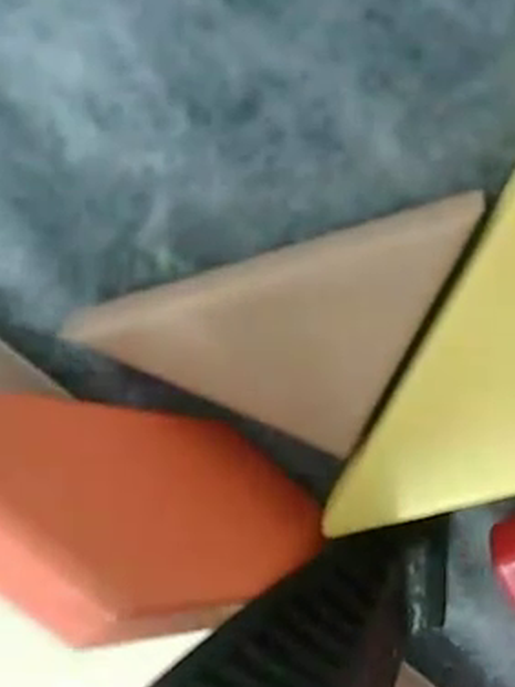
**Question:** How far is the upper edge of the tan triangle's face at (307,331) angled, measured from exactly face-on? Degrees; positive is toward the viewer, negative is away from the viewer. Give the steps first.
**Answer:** Normal (right, down, forward): (-0.18, 0.46, -0.87)
Result: 27

